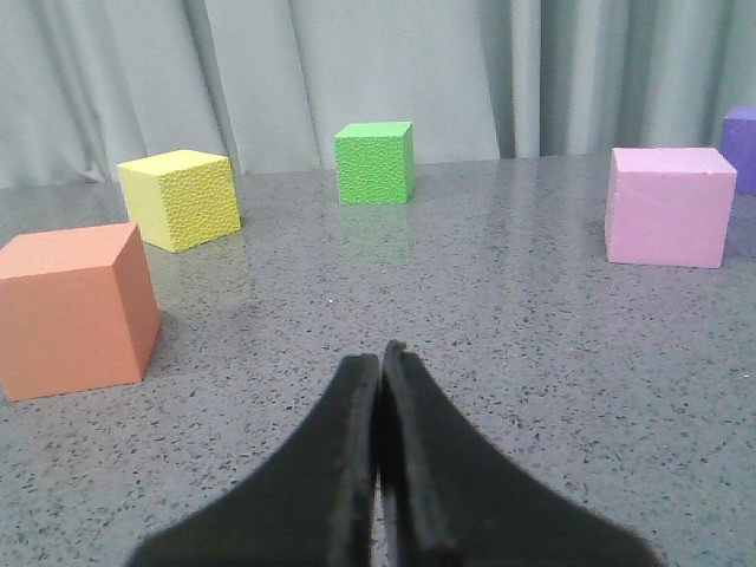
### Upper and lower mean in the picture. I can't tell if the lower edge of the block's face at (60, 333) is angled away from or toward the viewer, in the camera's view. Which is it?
away

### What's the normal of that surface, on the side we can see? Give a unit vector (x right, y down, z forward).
(0.21, 0.42, -0.88)

